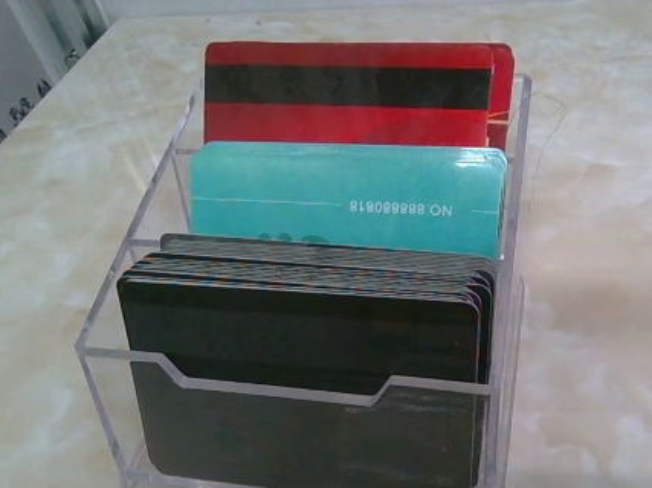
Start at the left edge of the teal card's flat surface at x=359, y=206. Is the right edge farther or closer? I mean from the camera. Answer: closer
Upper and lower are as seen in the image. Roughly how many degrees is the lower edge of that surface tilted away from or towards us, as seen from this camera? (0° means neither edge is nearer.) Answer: towards by 9°
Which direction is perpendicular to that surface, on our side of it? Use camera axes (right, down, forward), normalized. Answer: x=-0.32, y=-0.09, z=-0.94
